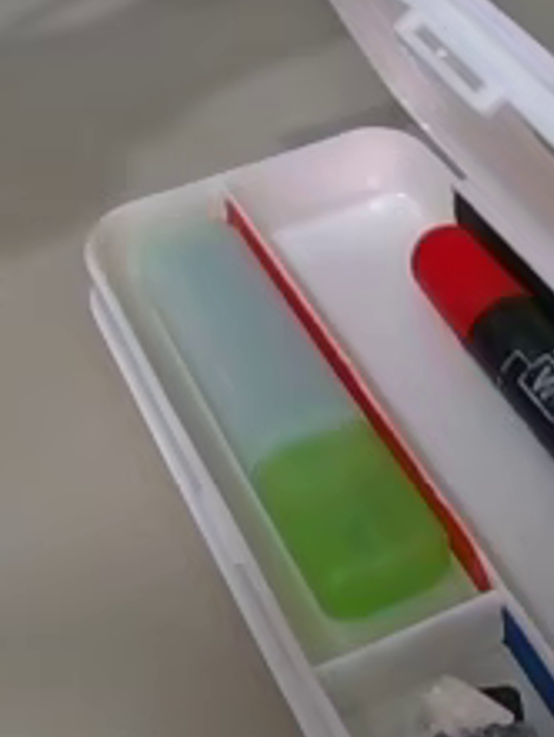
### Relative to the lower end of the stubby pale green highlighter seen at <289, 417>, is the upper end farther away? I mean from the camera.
Yes.

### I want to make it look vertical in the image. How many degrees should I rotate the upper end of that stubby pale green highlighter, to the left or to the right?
Turn it 31° to the right.

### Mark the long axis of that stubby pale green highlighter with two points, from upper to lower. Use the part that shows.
<173, 228> and <404, 605>

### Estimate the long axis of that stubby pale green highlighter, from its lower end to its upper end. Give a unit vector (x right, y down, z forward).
x=-0.34, y=-0.53, z=0.78

